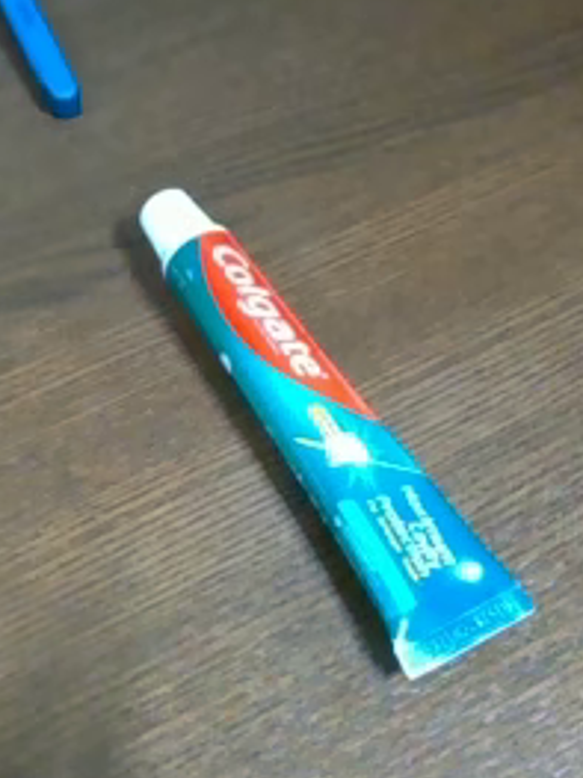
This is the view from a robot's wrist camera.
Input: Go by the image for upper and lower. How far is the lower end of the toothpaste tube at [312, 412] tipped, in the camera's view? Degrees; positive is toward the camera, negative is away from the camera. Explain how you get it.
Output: Ends: lower [487, 643]; upper [150, 198]
Axis, upper to lower (right, down, forward): x=0.55, y=0.74, z=-0.39
Result: 23
